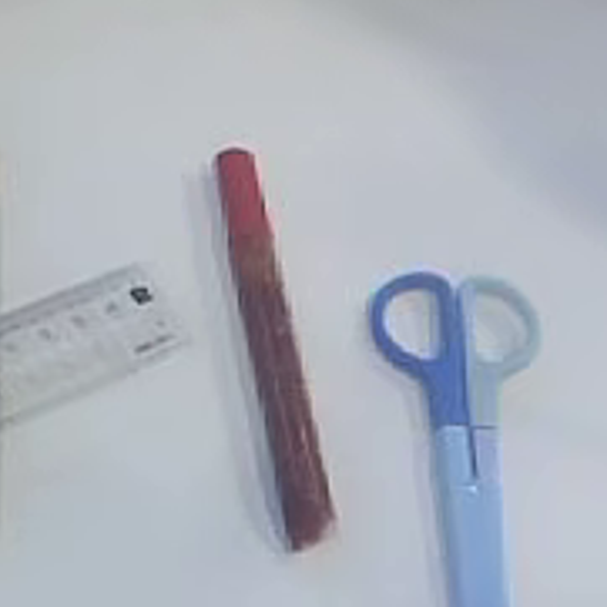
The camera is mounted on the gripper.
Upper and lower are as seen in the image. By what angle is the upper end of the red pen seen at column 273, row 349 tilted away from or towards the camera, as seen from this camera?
Away by 31°
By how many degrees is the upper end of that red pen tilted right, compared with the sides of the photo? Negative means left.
-12
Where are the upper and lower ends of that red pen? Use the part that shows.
column 231, row 149 and column 314, row 546
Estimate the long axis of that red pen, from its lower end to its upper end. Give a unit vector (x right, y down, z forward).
(-0.18, -0.83, 0.52)
